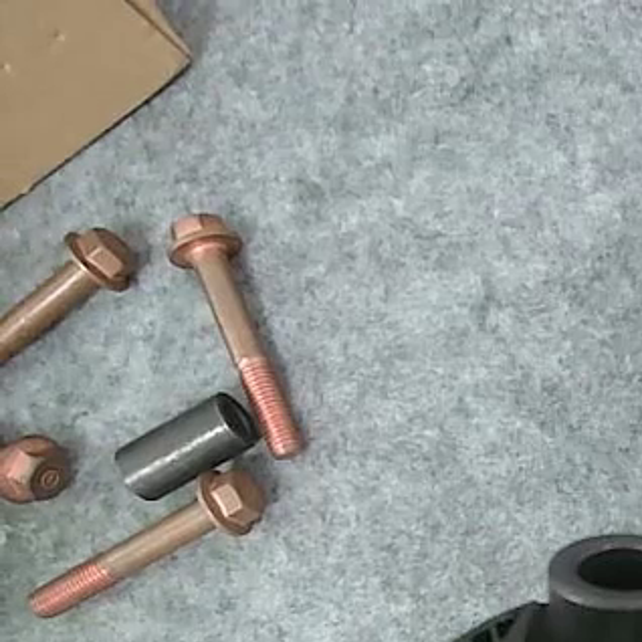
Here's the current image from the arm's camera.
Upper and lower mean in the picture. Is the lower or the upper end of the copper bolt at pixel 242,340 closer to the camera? the lower end
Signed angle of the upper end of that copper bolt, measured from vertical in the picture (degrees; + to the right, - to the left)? -23
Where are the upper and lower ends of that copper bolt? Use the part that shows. 189,215 and 292,456
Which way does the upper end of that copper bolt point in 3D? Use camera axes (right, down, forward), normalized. x=-0.33, y=-0.87, z=0.35
